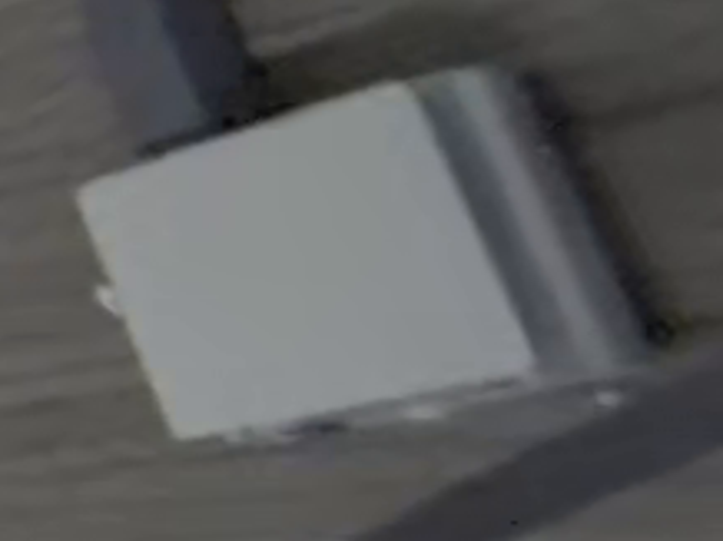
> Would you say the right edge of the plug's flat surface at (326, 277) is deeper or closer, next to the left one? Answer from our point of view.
closer
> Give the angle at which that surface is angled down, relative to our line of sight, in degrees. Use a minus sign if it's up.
12
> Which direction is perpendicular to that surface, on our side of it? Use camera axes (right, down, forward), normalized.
[-0.64, 0.16, -0.75]
